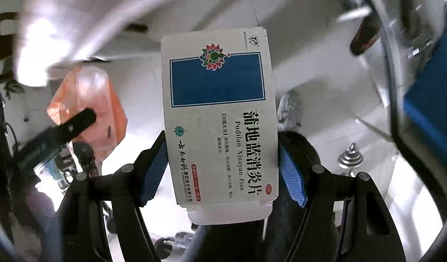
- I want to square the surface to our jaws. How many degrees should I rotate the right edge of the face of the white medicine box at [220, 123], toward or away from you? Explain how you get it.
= Normal (right, down, forward): [0.04, 0.12, -0.99]
Line between the fingertips: [1.00, 0.00, 0.01]
Result: Turn it toward me by 2 degrees
